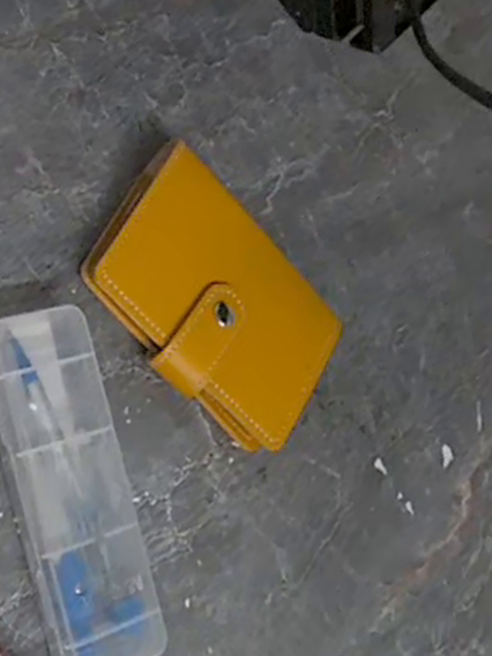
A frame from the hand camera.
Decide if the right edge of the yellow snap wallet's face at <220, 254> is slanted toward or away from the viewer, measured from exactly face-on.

Away from the viewer.

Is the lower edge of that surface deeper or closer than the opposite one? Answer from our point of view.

Closer.

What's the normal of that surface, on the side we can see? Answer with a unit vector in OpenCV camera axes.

[0.59, -0.23, -0.78]

